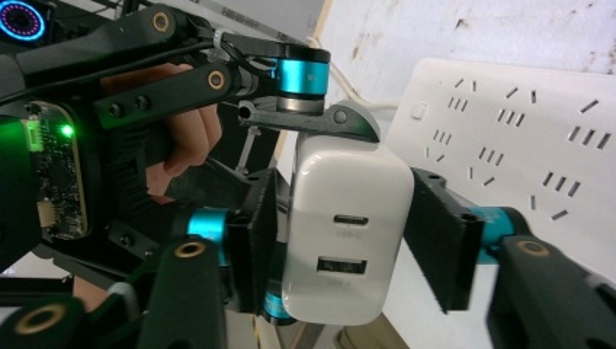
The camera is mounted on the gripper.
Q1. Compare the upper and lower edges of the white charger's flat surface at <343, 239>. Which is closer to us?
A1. Upper.

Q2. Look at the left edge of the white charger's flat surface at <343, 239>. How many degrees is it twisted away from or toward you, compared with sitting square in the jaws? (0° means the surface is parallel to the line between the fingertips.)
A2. Away by 1 degree.

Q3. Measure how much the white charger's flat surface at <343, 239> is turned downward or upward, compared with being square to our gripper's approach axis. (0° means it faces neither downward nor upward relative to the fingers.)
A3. Down by 1 degree.

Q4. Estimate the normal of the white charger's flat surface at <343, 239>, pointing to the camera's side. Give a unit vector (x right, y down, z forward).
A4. [-0.01, 0.33, -0.95]

